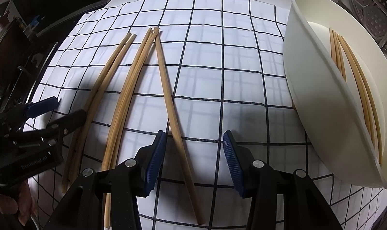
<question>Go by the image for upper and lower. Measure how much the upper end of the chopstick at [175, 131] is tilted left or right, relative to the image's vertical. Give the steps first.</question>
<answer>Ends: upper [156, 35]; lower [202, 224]
Result: Left by 14 degrees.</answer>
